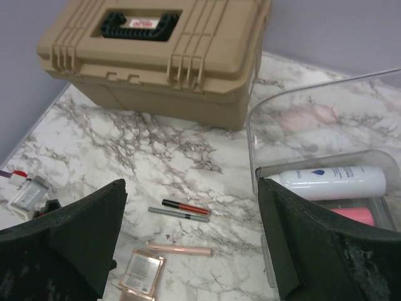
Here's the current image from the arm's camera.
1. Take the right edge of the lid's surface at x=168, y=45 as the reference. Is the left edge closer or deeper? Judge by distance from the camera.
deeper
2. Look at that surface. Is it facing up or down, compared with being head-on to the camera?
up
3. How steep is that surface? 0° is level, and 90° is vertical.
1°
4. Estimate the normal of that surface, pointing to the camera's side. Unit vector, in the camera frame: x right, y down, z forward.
[-0.22, -0.39, -0.89]
